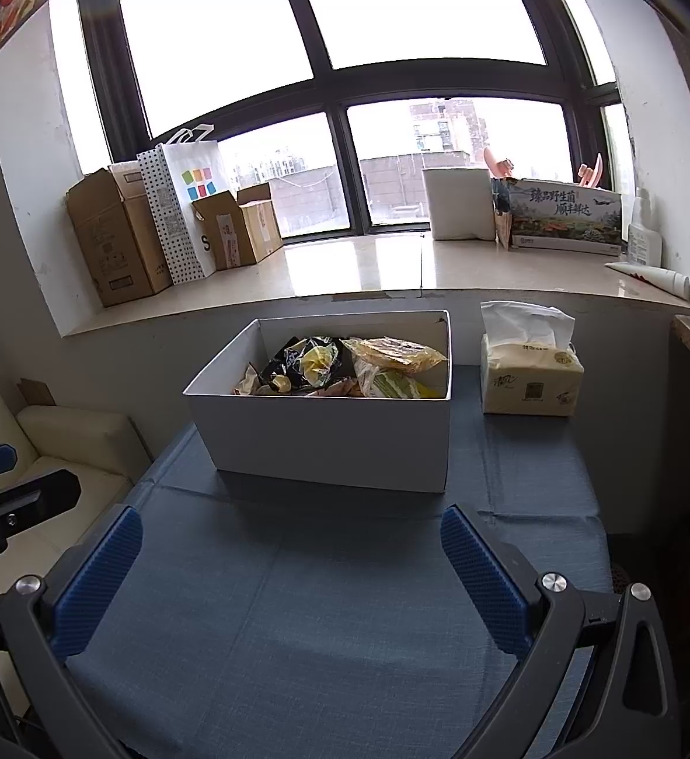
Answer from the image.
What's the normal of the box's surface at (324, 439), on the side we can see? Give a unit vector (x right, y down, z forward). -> x=-0.23, y=0.54, z=-0.81
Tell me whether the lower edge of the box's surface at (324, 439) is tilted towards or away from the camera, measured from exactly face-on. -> away
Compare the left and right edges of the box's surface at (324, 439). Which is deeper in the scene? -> left
